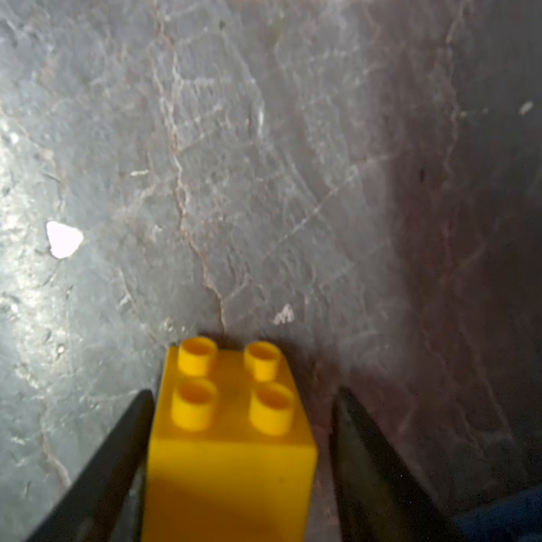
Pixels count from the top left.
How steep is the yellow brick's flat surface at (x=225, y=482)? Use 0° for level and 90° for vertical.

1 degree

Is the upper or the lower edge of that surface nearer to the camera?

the upper edge

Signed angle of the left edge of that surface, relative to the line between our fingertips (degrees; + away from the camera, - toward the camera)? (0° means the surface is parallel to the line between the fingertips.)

-3

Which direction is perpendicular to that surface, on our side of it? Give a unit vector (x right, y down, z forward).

(0.15, 0.33, -0.93)

